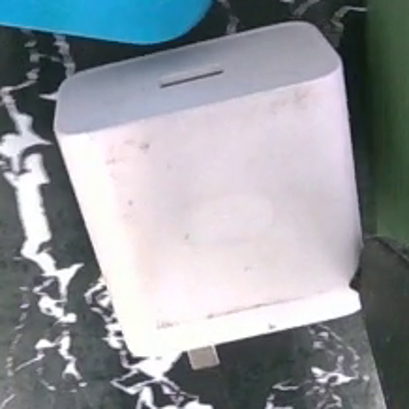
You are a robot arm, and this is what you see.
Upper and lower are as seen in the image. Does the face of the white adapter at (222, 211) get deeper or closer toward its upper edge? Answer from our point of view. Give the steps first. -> Normal (right, down, forward): [0.10, 0.53, -0.84]
Result: closer
